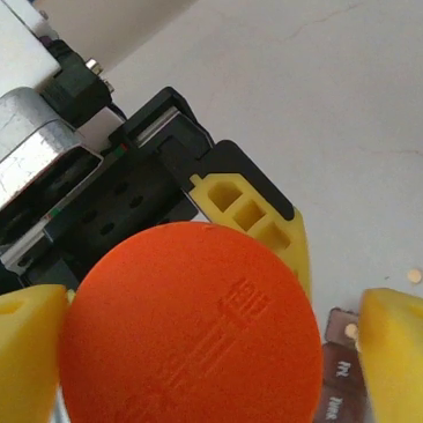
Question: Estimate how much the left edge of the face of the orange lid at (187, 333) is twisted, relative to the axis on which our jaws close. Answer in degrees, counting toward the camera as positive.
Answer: 1

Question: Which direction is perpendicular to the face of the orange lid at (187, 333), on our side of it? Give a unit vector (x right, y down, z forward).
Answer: [0.02, -0.11, -0.99]

